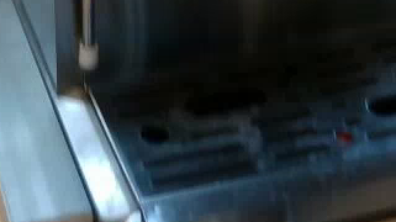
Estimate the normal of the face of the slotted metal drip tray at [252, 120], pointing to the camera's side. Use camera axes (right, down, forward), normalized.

x=0.11, y=-0.73, z=-0.67

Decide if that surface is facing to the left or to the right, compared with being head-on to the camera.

To the right

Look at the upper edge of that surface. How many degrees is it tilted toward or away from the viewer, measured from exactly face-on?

47 degrees away from the viewer

